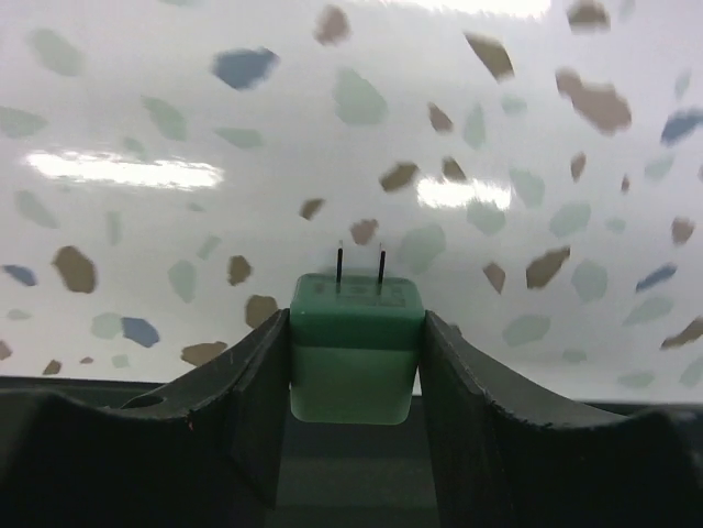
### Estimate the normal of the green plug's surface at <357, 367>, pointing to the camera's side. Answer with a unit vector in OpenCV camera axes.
(0.01, 0.43, -0.90)

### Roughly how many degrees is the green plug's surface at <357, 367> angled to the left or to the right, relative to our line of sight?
2 degrees right

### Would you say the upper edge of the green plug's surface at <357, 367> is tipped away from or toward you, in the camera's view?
toward

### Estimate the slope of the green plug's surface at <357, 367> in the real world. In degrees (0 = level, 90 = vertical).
3 degrees

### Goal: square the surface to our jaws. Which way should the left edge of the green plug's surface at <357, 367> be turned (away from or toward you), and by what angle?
turn it 2 degrees away from me

